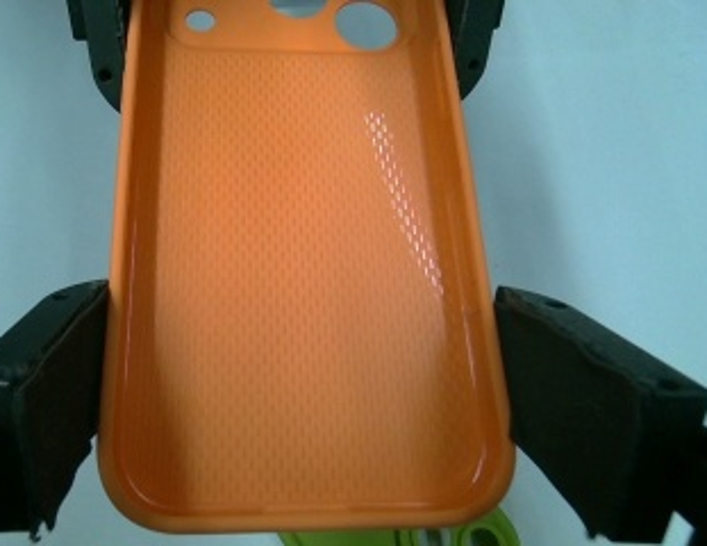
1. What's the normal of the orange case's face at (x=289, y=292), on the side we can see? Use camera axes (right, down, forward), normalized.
(0.22, -0.31, -0.93)
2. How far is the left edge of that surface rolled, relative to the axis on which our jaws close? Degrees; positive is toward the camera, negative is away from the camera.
1
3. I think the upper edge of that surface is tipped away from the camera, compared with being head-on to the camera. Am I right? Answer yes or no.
yes
